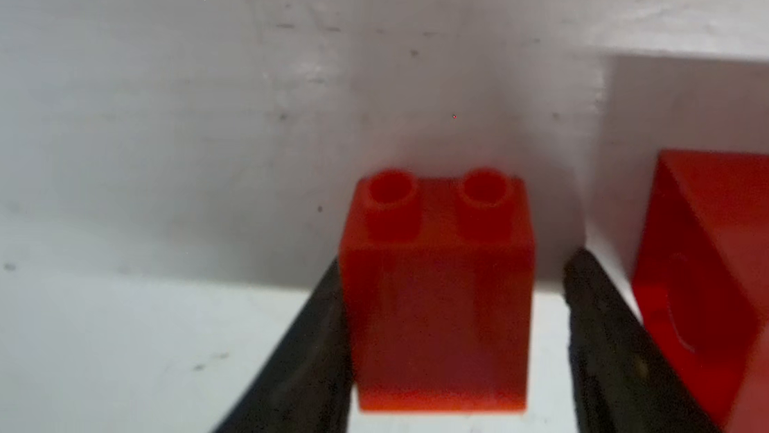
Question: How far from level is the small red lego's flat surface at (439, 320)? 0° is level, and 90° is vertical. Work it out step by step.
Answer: Normal (right, down, forward): [-0.13, 0.65, -0.75]
Up: [-0.14, 0.69, -0.71]
Result: 3°.

